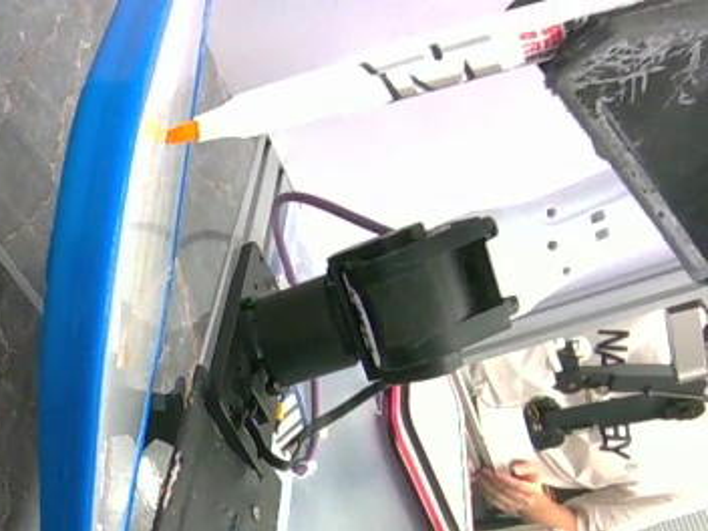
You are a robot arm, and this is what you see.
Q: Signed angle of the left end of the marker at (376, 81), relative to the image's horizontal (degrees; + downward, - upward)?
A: 15
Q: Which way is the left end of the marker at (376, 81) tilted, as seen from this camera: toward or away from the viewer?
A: Toward the viewer.
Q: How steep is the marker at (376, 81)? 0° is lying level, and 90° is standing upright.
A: 65°.
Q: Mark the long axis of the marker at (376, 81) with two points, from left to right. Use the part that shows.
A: (167, 137) and (638, 9)
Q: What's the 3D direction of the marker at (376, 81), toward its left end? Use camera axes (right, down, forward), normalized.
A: (-0.95, 0.19, -0.23)
